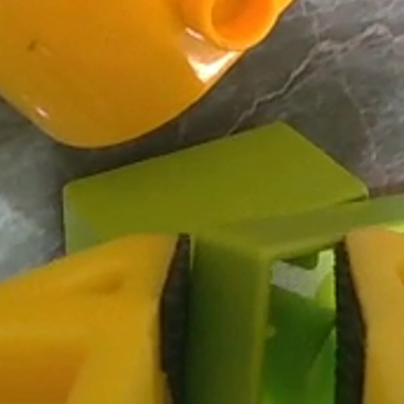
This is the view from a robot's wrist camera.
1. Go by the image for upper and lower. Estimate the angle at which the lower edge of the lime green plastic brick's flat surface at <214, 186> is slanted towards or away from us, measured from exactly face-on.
61 degrees towards
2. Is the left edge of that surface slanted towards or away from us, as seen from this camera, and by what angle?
4 degrees away
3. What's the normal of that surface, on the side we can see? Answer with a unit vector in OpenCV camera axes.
x=-0.04, y=-0.87, z=-0.50
